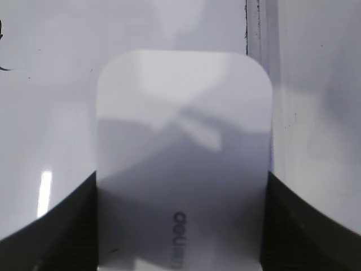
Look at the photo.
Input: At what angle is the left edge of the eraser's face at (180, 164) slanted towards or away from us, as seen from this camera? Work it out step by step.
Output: Normal (right, down, forward): x=-0.02, y=0.11, z=-0.99
Result: Away by 1°.
